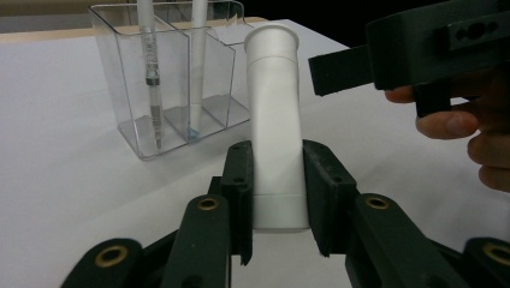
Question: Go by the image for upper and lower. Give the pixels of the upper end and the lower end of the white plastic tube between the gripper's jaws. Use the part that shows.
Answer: (268, 23) and (284, 231)

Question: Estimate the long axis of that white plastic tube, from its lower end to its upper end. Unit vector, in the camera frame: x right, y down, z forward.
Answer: (-0.04, -0.93, 0.37)

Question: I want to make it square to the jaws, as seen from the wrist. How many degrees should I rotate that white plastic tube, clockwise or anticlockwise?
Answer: Turn it clockwise by 3°.

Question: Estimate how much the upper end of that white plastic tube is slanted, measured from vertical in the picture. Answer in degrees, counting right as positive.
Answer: -4

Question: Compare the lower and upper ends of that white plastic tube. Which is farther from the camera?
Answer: Upper.

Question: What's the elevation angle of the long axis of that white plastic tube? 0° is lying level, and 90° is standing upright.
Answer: 27°.

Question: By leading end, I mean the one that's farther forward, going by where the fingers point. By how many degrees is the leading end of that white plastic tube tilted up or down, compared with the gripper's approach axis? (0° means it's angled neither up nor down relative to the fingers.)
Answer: Up by 51°.

